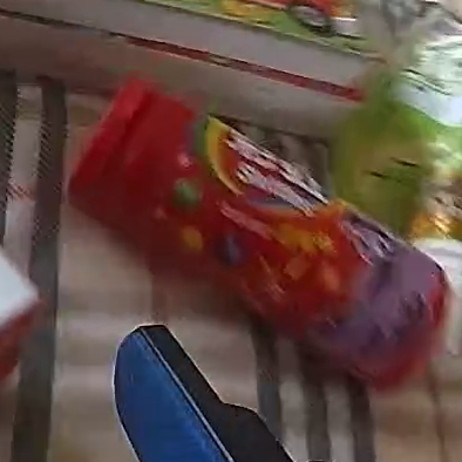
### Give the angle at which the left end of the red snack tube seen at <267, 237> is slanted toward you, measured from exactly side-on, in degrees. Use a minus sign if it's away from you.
9

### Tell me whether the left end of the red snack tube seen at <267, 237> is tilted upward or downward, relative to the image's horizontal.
up

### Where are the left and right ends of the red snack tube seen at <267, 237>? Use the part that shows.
<94, 129> and <431, 350>

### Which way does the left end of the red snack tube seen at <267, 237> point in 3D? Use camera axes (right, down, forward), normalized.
(-0.85, -0.52, -0.10)

